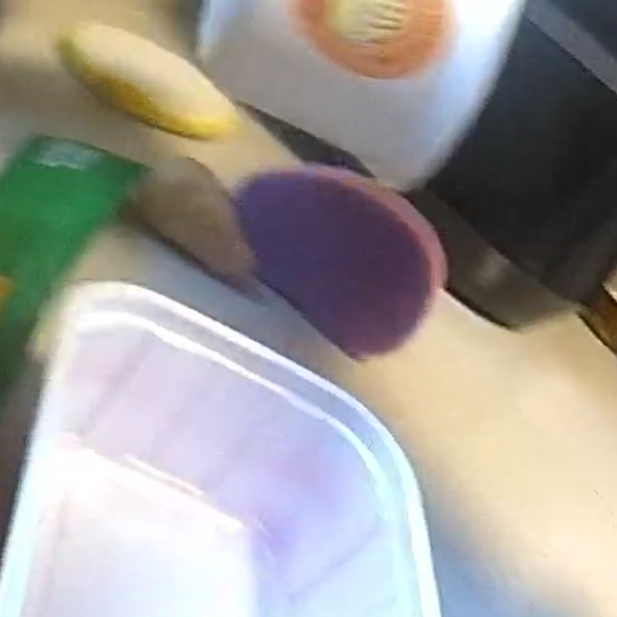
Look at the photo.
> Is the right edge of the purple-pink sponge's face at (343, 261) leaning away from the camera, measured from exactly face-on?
Nope
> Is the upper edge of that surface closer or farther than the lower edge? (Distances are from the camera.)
Closer
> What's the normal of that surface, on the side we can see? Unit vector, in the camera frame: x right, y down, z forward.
(-0.23, 0.26, -0.94)
